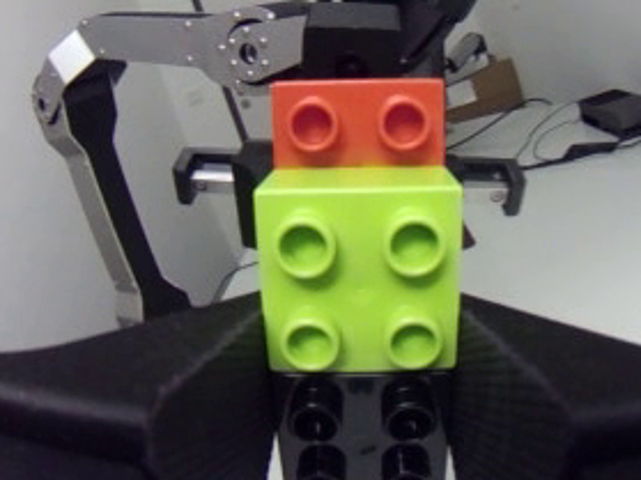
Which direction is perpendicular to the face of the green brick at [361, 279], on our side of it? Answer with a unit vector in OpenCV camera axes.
[-0.07, 0.29, -0.95]
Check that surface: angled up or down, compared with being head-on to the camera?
Down.
